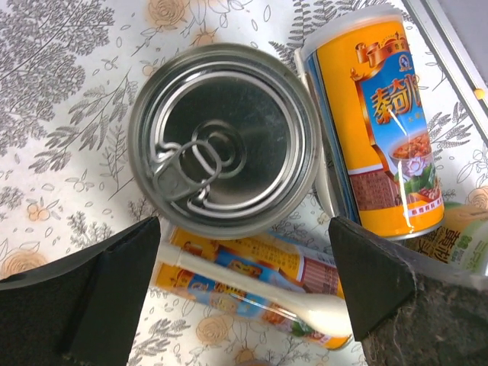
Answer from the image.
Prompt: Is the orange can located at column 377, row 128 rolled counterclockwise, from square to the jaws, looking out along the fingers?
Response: Yes

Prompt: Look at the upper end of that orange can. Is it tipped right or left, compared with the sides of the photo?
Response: Left

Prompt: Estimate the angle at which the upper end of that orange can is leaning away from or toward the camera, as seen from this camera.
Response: 3° toward

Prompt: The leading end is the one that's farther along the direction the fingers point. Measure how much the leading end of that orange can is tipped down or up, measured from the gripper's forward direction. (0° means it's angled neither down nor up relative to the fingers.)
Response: 46° up

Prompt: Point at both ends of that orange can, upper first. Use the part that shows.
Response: column 348, row 13 and column 404, row 238

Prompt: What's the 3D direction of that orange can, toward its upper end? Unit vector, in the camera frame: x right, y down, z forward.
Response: (-0.29, -0.95, -0.09)

